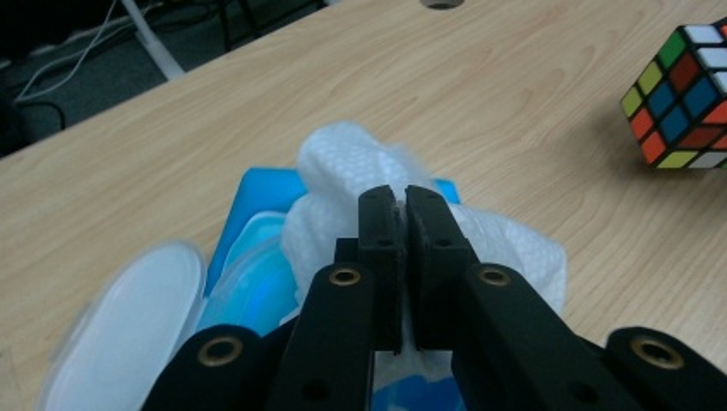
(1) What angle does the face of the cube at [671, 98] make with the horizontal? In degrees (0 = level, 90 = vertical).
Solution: 85°.
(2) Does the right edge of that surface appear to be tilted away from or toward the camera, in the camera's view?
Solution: Toward the camera.
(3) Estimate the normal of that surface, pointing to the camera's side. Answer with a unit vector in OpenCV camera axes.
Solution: x=-1.00, y=0.04, z=-0.03
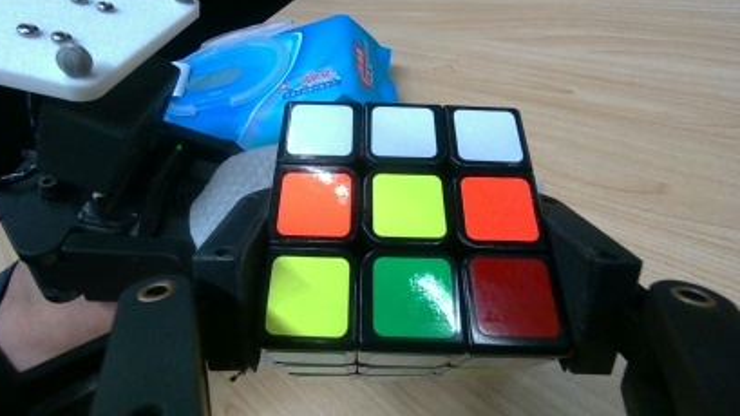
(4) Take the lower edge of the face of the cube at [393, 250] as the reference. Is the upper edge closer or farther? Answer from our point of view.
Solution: Farther.
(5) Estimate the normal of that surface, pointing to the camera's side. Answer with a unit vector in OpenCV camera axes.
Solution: x=0.04, y=-0.47, z=-0.88
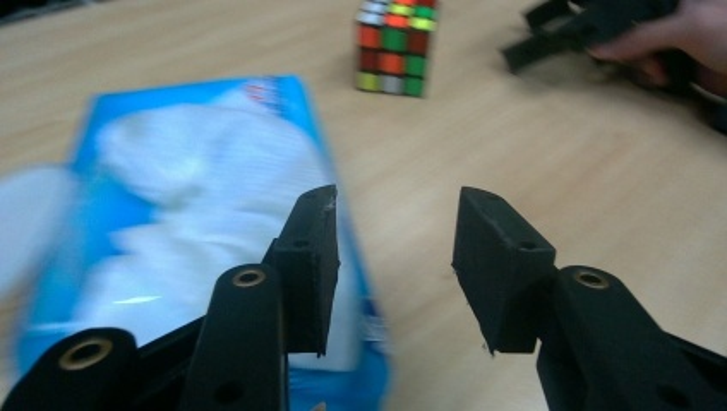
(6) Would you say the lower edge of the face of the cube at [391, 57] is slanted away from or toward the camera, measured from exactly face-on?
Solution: Away from the camera.
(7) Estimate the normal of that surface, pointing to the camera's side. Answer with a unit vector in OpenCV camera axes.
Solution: x=-0.16, y=0.72, z=-0.67
